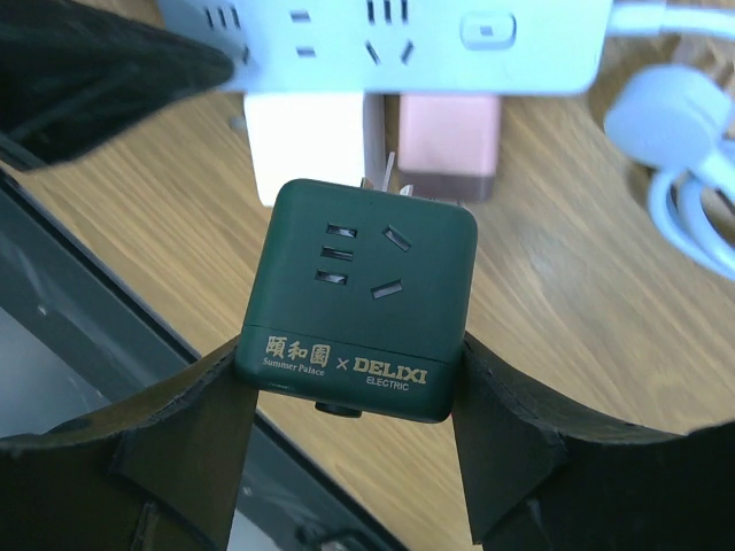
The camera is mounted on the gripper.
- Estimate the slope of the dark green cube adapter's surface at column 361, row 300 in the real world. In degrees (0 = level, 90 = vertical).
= 44 deg
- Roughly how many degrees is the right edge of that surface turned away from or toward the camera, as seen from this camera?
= 0 deg
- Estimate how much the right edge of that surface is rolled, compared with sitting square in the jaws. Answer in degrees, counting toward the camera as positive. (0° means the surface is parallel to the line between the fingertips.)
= -1
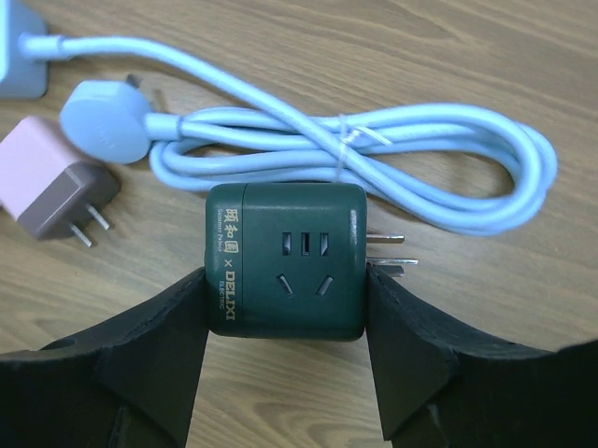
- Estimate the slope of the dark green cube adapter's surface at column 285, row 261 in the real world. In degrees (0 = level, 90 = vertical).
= 2 deg
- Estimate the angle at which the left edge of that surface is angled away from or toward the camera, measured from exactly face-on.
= Away from the camera by 7 deg
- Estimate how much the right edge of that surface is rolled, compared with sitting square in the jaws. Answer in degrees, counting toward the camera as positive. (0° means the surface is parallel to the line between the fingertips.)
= 4
